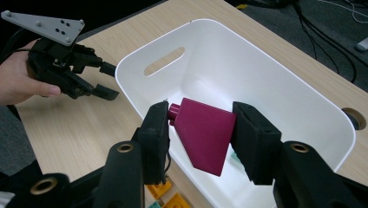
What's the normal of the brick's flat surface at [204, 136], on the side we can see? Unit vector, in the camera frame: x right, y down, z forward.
x=-0.01, y=-0.08, z=-1.00
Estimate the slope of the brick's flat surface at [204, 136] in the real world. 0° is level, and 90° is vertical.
26 degrees
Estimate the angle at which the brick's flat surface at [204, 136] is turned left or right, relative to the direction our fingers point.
Left by 1 degree
